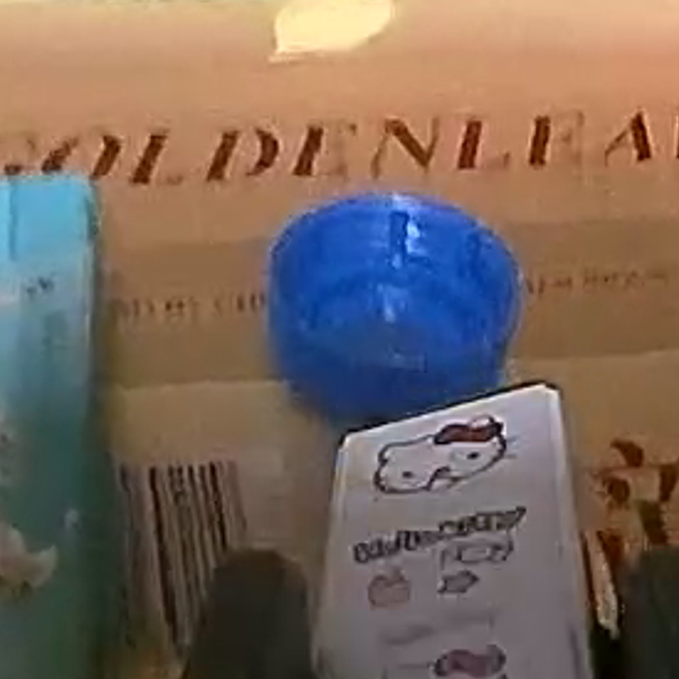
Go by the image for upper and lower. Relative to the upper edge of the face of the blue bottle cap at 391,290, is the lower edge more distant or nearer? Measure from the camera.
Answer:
nearer
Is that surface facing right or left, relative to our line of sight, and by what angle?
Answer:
10 deg right
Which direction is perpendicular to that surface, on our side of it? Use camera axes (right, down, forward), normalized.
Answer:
x=0.12, y=-0.52, z=-0.84
